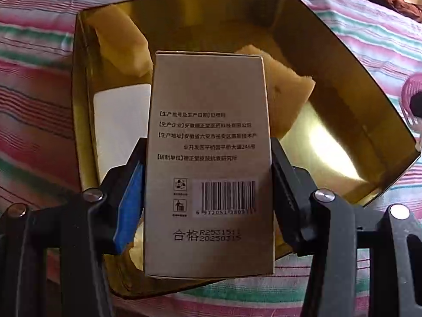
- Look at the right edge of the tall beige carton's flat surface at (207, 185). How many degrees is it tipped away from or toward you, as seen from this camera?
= away by 5°
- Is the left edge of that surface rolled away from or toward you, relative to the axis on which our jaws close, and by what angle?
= toward by 4°
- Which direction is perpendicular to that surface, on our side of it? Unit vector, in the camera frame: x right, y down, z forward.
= (0.09, -0.21, -0.97)
